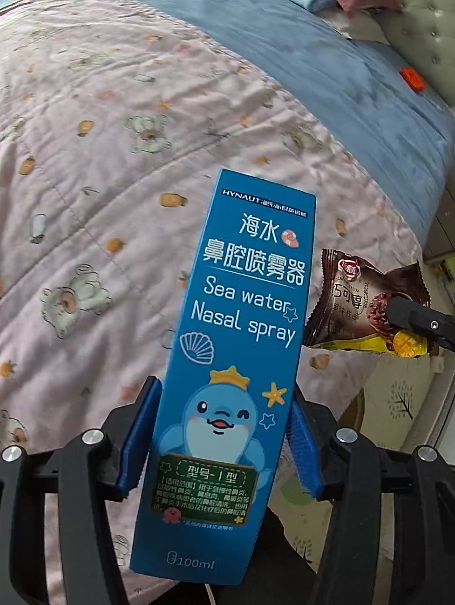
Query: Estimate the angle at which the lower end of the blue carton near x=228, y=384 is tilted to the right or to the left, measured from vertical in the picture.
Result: Left by 12°.
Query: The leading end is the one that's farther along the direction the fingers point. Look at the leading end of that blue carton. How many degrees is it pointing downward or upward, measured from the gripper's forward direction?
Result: Up by 60°.
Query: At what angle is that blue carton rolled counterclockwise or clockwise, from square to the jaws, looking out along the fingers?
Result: CW by 14°.
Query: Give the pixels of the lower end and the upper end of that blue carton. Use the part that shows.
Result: x=179, y=584 and x=269, y=177
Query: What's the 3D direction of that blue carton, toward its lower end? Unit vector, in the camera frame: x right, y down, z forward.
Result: (-0.21, 0.93, -0.29)
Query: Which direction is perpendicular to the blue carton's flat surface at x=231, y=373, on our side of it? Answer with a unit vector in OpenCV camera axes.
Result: (0.14, -0.26, -0.95)
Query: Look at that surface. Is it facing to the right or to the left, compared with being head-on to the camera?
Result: Right.
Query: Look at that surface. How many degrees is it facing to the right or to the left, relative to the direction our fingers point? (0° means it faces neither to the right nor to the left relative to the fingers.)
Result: Right by 6°.
